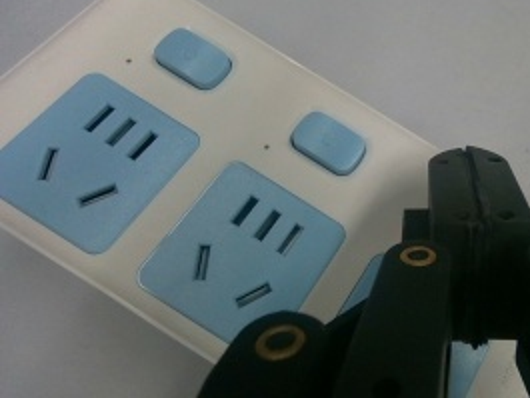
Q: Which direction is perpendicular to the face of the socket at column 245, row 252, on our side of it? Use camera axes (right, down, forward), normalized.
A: [-0.17, -0.26, -0.95]
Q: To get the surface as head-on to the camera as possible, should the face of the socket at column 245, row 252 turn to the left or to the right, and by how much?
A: turn it right by 12 deg
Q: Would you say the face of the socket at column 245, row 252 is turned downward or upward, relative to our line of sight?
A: up
